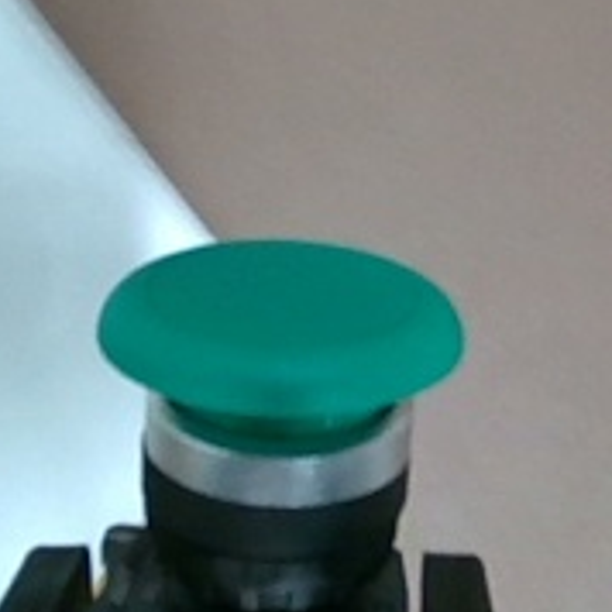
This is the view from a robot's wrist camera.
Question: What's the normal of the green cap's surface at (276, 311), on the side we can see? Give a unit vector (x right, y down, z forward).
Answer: [0.03, -0.88, -0.47]

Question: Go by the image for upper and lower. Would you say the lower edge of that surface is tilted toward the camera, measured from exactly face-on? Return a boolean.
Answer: True

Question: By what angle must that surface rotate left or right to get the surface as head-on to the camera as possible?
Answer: Turn it left by 2°.

